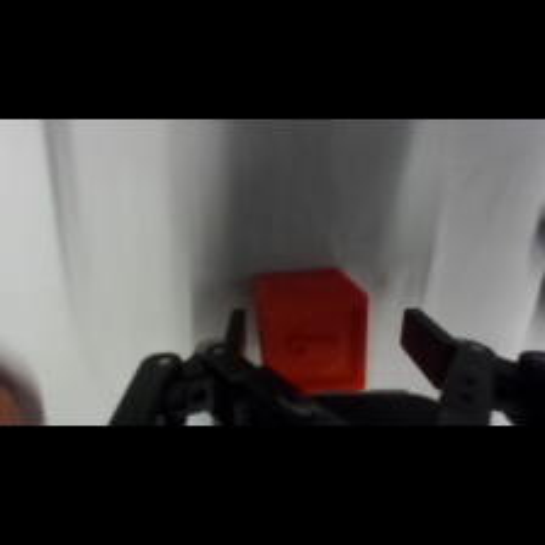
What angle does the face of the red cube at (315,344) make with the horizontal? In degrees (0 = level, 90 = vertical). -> 2 degrees
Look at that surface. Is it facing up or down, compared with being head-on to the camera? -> Down
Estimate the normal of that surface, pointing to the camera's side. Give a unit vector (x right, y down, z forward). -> [0.04, 0.26, -0.96]
